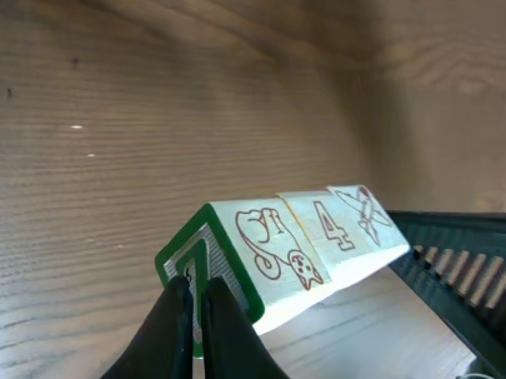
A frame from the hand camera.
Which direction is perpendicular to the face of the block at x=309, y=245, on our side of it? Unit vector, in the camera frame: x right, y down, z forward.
(0.59, -0.58, -0.56)

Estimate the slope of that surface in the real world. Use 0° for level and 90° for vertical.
44°

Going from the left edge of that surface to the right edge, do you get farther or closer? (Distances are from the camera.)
farther

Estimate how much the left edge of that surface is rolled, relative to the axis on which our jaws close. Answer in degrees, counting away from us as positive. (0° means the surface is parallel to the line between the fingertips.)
-31

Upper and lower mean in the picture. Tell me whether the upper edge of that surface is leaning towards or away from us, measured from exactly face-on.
away from us

